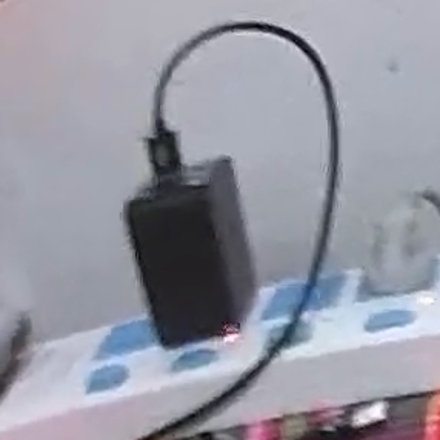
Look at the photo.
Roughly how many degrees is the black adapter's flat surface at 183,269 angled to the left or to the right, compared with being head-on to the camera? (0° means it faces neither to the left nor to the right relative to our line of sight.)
14° left

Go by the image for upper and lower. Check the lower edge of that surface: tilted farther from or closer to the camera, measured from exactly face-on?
farther

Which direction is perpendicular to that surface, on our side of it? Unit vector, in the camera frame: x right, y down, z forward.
[-0.21, 0.36, -0.91]

